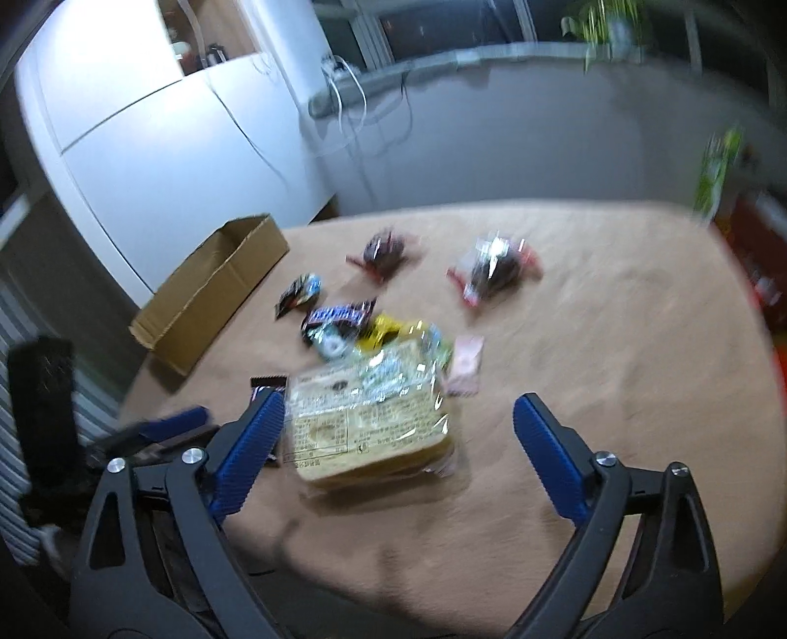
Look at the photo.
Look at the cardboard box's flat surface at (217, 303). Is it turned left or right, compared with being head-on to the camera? right
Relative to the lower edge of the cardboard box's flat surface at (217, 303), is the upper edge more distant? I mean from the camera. no
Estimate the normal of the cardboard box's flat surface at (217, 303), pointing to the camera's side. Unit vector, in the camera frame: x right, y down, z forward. [0.88, 0.15, -0.45]
